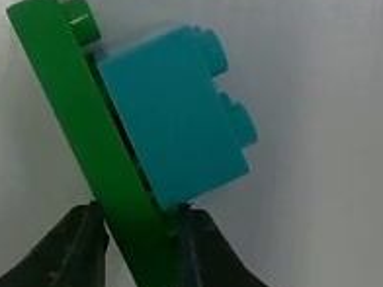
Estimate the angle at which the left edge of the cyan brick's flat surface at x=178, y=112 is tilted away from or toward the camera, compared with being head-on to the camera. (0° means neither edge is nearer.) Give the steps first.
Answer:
Normal (right, down, forward): x=0.08, y=0.15, z=-0.99
Result: Toward the camera by 4°
